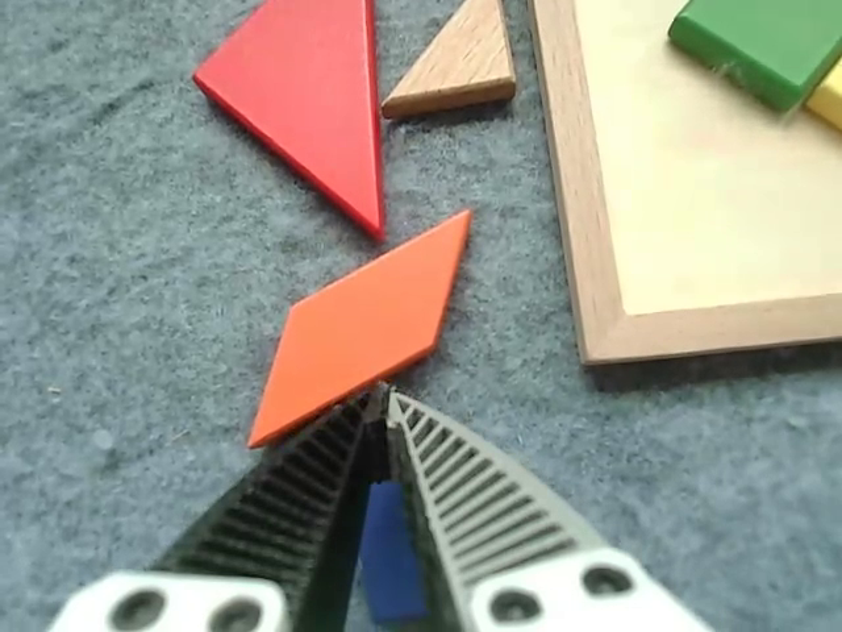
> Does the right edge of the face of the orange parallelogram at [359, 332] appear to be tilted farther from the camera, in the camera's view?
No
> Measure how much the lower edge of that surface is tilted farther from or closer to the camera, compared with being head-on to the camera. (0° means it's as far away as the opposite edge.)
Closer by 12°
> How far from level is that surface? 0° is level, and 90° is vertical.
2°
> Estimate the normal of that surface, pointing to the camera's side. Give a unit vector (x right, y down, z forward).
x=-0.11, y=-0.22, z=-0.97
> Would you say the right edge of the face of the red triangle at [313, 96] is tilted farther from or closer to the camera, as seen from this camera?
Closer
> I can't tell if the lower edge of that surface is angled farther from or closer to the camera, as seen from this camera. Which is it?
Closer
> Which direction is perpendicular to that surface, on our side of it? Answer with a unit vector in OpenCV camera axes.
x=-0.10, y=-0.22, z=-0.97
